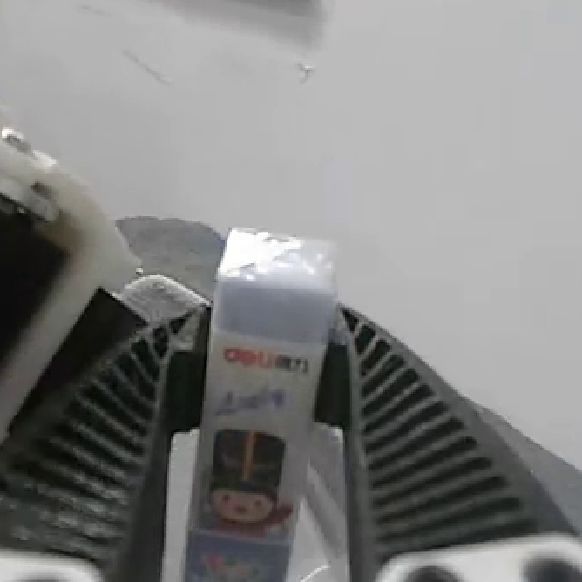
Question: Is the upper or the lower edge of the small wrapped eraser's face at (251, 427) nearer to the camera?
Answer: The upper edge.

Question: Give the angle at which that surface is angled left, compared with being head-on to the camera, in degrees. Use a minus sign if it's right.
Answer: 7

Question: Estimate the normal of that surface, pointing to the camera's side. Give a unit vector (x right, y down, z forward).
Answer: (-0.05, 0.50, -0.87)

